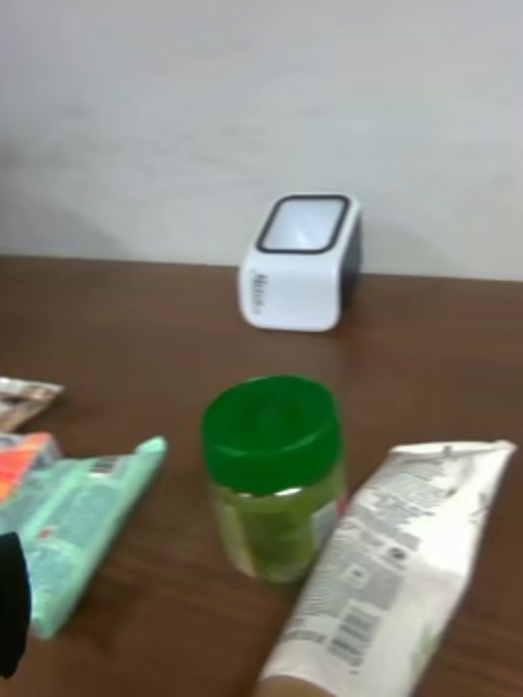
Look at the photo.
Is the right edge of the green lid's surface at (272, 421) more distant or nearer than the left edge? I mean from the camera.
nearer
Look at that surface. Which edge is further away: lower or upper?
upper
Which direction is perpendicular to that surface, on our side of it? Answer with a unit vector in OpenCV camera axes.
[-0.15, -0.86, -0.48]
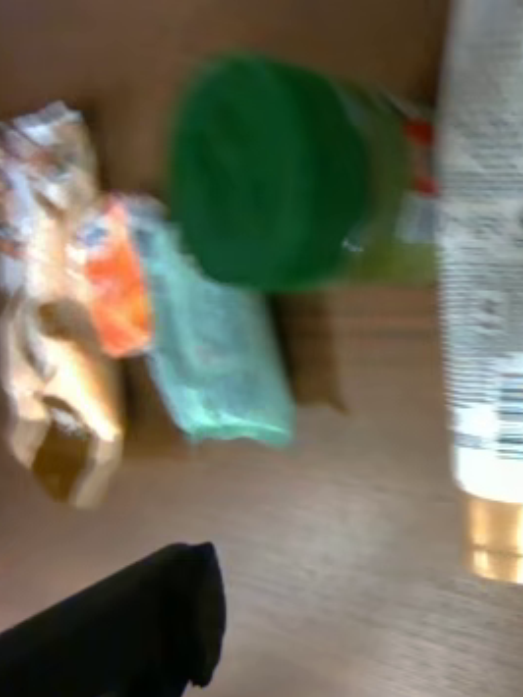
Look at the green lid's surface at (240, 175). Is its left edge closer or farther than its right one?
farther
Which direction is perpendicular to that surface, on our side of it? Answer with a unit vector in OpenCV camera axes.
[-0.79, 0.13, -0.60]
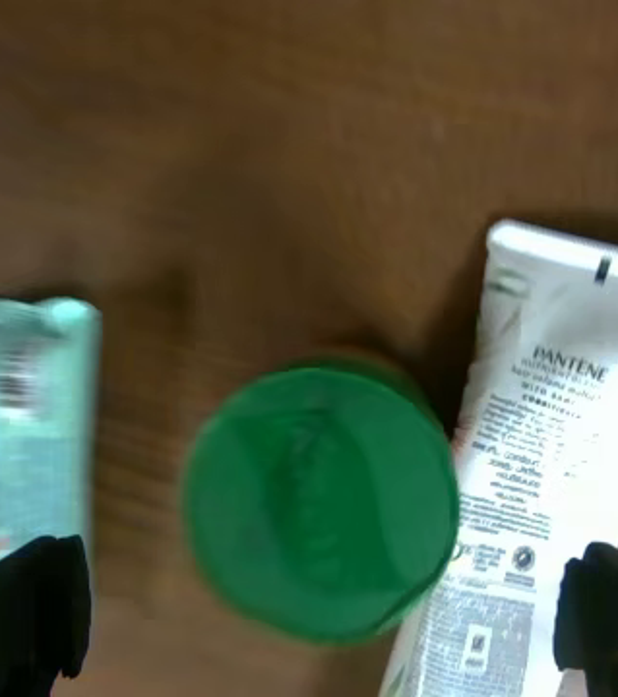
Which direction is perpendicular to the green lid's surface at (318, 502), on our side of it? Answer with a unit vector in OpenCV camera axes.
[-0.13, 0.06, -0.99]
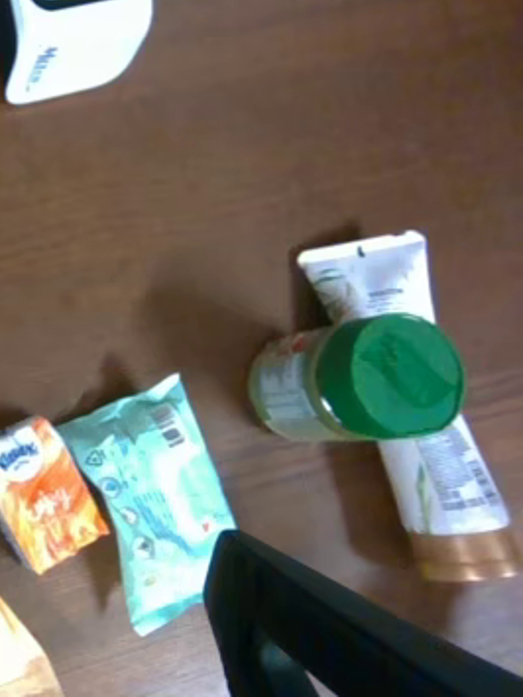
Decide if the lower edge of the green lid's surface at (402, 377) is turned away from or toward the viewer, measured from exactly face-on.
toward
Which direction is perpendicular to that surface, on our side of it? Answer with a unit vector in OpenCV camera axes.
[0.59, -0.15, -0.79]
